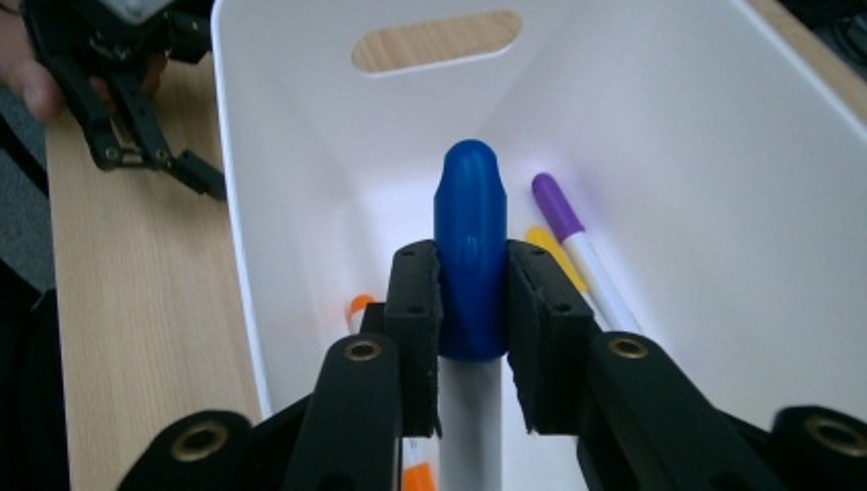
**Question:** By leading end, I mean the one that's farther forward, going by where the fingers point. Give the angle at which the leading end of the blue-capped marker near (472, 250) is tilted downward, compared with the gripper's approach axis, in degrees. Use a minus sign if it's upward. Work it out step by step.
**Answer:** Ends: upper (471, 140); lower (474, 361)
Axis, lower to upper (right, down, forward): x=0.00, y=-0.98, z=0.19
Fingers: x=-0.01, y=-0.31, z=0.95
Result: -61

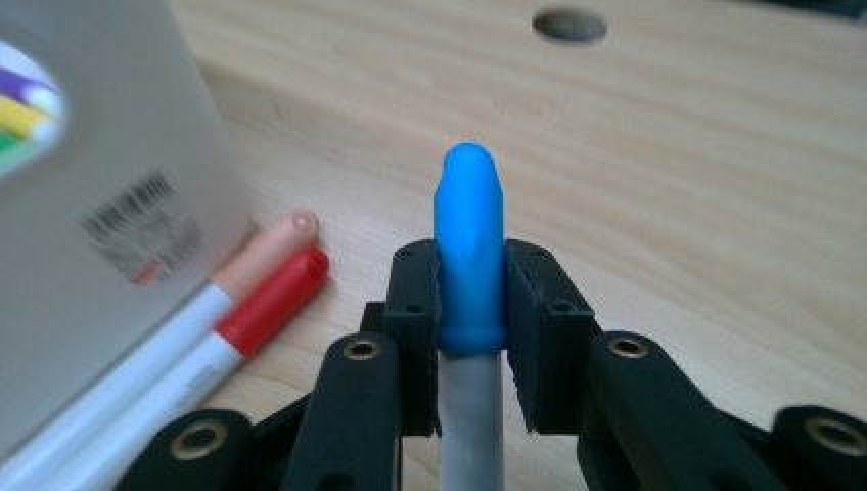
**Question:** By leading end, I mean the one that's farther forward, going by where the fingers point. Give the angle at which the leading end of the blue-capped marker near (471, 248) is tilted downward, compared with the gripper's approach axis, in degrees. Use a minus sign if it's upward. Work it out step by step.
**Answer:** Ends: upper (472, 143); lower (471, 353)
Axis, lower to upper (right, down, forward): x=0.03, y=-0.95, z=0.32
Fingers: x=-0.01, y=-0.31, z=0.95
Result: -54

